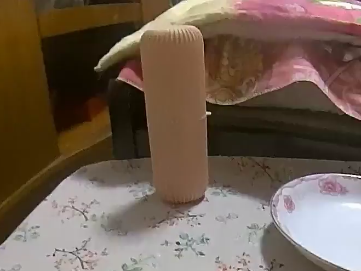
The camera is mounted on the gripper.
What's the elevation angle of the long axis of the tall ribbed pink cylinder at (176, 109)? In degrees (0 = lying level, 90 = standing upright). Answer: 89°
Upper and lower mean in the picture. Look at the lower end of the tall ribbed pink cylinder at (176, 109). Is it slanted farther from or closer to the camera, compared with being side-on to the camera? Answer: Farther
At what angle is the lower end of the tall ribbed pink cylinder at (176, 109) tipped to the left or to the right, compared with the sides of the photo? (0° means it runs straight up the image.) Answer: 4° right
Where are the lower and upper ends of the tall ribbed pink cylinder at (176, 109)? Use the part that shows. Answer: (182, 204) and (169, 15)
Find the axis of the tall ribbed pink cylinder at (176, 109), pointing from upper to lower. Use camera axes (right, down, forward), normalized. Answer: x=0.06, y=0.94, z=0.34
